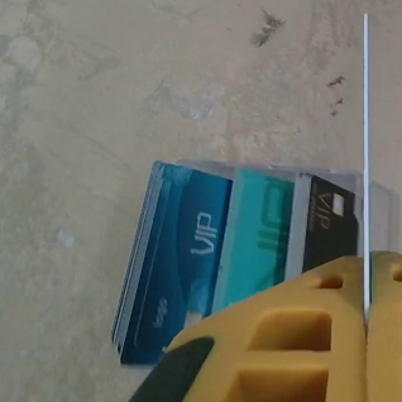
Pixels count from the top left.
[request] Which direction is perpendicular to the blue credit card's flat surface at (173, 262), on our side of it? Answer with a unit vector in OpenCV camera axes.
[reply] [0.40, -0.15, -0.90]
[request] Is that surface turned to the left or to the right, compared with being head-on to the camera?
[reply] to the right
